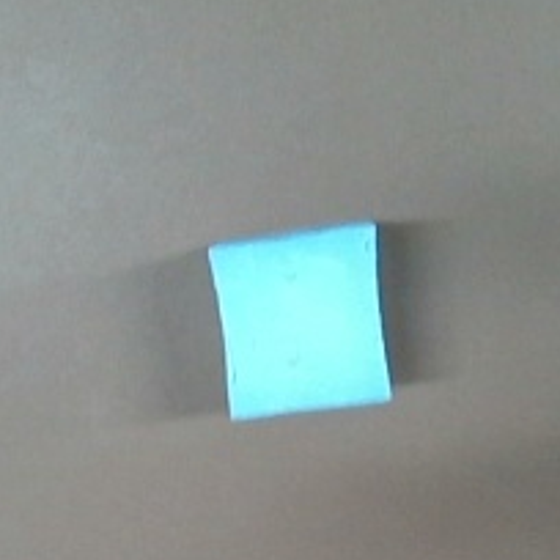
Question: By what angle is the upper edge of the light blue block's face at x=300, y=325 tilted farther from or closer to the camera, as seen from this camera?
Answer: Closer to the camera by 6 degrees.

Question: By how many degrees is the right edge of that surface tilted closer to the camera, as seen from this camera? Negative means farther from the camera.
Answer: -2

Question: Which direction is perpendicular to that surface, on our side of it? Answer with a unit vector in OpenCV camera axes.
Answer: [0.02, 0.07, -1.00]

